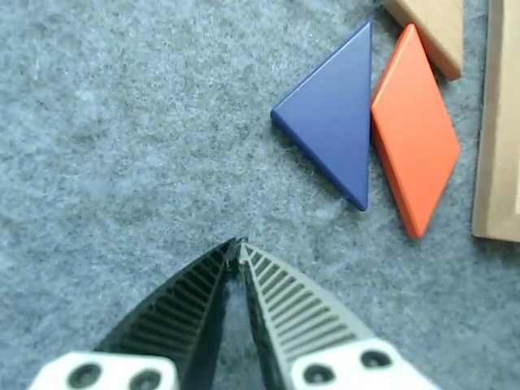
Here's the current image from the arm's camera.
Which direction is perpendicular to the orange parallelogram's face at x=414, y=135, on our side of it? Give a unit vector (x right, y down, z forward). [0.06, -0.02, -1.00]
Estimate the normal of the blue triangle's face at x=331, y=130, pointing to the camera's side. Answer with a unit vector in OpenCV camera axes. [0.05, -0.02, -1.00]
